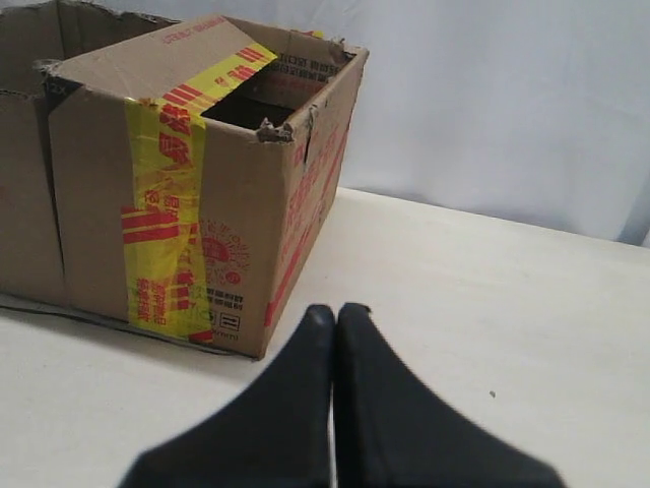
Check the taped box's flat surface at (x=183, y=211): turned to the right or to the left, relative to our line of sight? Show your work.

Normal (right, down, forward): x=-0.18, y=0.54, z=-0.82
Result: Left

